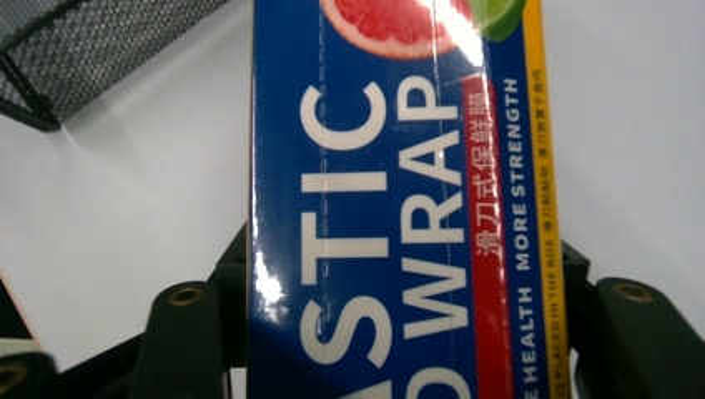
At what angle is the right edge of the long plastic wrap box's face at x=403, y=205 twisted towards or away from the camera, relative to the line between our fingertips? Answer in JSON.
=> {"direction": "towards", "degrees": 2}
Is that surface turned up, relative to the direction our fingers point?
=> Yep
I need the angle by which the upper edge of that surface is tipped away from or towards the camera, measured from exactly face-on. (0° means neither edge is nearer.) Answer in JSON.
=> {"direction": "away", "degrees": 6}
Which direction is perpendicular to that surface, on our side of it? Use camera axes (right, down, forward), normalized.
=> x=-0.02, y=-0.12, z=-0.99
